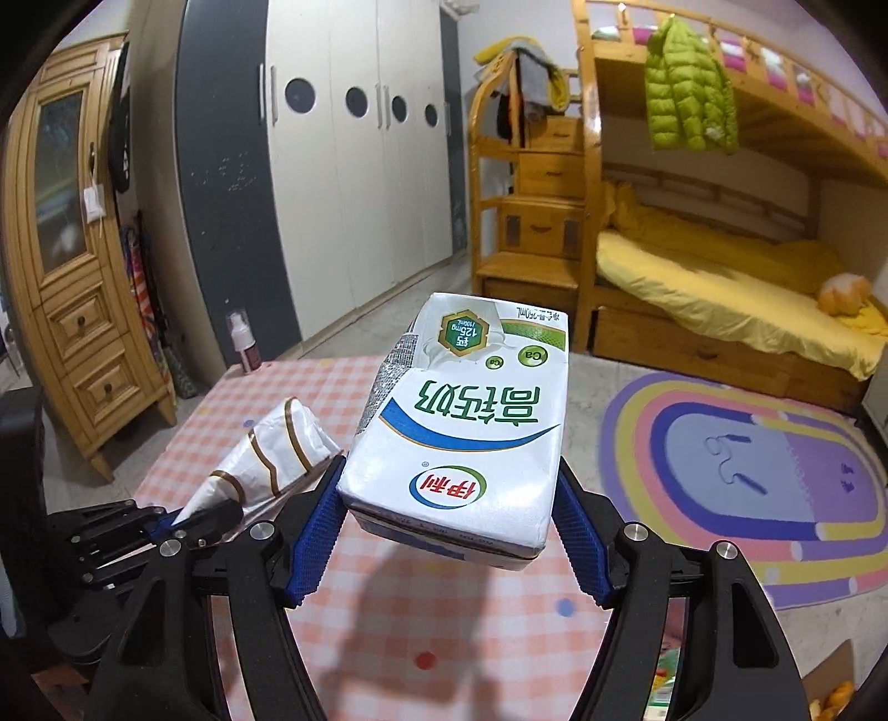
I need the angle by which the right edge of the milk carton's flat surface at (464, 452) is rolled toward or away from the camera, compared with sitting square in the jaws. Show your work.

Normal (right, down, forward): x=-0.06, y=-0.73, z=-0.68
Line between the fingertips: x=1.00, y=0.00, z=-0.01
Result: Toward by 3°.

